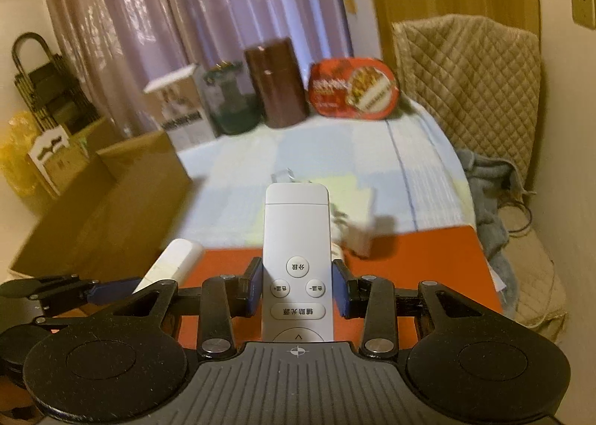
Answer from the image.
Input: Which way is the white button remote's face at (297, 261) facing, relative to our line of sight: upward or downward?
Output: up
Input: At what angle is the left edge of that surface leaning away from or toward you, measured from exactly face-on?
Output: 0°
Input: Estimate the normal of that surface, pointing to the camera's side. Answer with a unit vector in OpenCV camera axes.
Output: x=0.00, y=-0.39, z=-0.92
